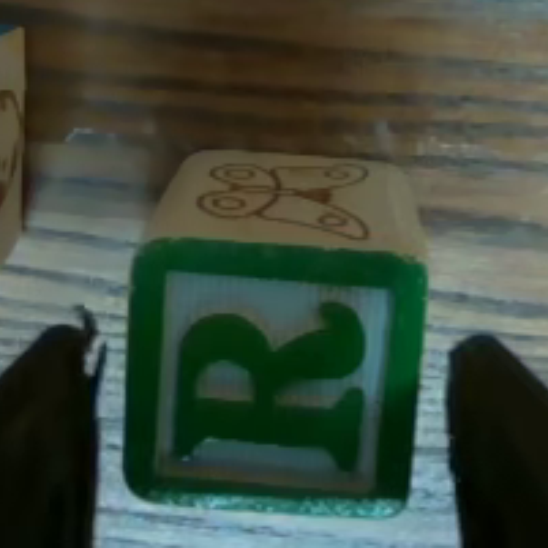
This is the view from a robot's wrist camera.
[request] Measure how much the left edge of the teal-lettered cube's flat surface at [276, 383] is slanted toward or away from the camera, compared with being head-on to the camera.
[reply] 2 deg away.
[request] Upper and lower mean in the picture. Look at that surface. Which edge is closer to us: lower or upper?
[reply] Upper.
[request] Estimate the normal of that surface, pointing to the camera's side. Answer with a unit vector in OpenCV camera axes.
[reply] (-0.04, 0.27, -0.96)
